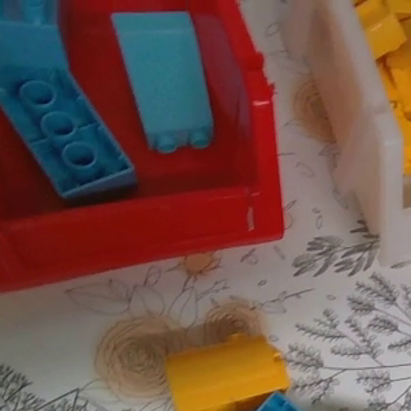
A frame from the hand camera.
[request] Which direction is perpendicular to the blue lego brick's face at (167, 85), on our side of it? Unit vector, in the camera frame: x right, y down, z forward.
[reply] [0.17, 0.41, -0.90]
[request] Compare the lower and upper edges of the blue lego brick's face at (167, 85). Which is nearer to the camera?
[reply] Upper
